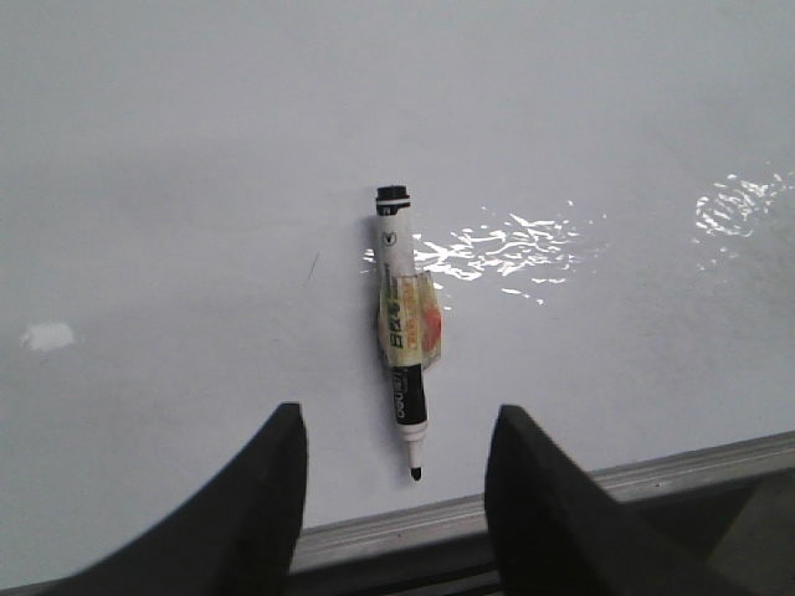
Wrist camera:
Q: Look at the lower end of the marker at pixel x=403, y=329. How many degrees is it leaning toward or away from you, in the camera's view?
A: 18° away from me
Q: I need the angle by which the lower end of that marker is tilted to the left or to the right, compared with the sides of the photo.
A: 5° to the right
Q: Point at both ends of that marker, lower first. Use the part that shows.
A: x=416, y=480 and x=390, y=186
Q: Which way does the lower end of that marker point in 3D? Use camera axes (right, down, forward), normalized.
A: x=0.08, y=0.97, z=0.24
